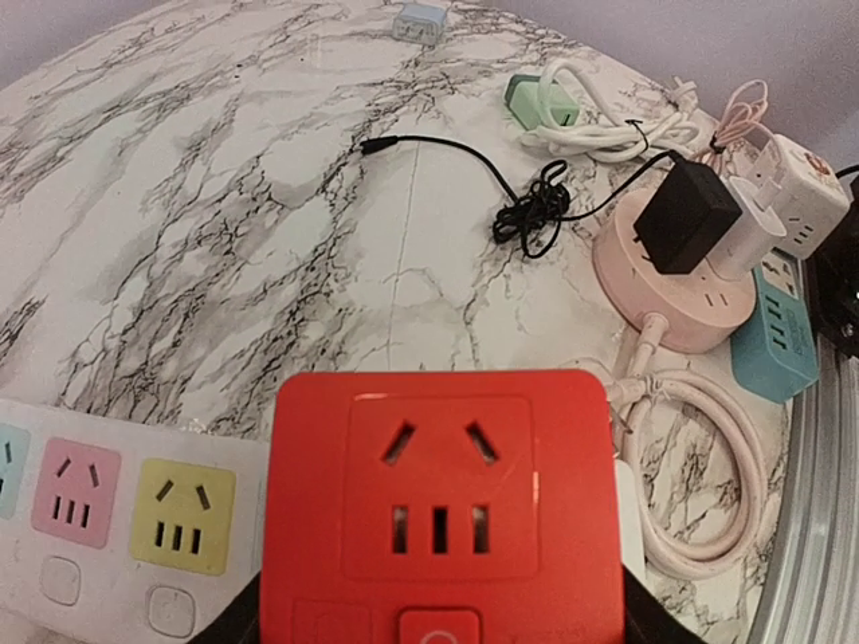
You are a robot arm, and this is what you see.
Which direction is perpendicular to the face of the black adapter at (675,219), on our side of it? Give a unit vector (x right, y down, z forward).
[-0.96, 0.10, -0.25]
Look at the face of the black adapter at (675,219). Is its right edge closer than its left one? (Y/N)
Y
